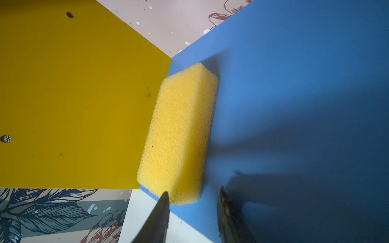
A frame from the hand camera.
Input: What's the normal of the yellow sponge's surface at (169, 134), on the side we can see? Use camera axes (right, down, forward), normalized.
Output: (-0.66, -0.30, -0.69)
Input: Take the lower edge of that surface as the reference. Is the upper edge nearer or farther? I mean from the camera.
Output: Farther
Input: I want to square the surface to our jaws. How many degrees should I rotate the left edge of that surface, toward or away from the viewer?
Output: Turn it toward the viewer by 42 degrees
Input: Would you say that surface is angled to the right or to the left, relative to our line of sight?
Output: Left
